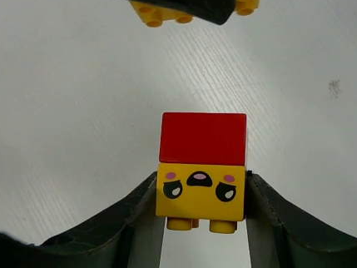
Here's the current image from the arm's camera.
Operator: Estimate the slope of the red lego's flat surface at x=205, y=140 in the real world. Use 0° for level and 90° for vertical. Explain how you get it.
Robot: Normal (right, down, forward): (-0.17, -0.19, -0.97)
Up: (-0.05, -0.17, -0.98)
Result: 7°
